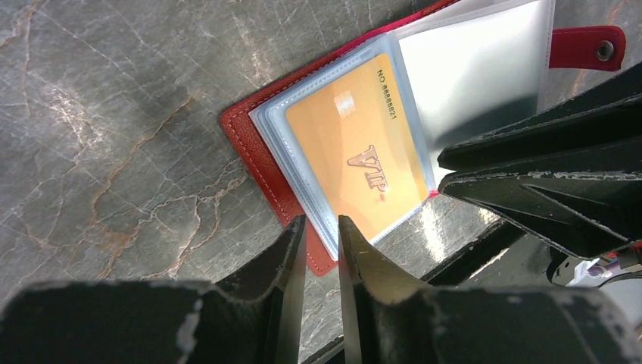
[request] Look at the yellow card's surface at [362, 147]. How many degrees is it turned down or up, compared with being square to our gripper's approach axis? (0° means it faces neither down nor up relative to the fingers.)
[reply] Up by 28°
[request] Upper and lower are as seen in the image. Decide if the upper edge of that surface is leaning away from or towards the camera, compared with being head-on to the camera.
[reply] Towards the camera
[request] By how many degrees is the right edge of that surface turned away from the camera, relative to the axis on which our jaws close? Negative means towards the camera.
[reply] 25
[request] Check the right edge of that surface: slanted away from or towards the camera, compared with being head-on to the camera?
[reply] Away from the camera
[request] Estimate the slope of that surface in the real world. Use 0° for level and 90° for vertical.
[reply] 0°
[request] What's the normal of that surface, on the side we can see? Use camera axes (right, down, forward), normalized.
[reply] [0.42, 0.35, -0.84]
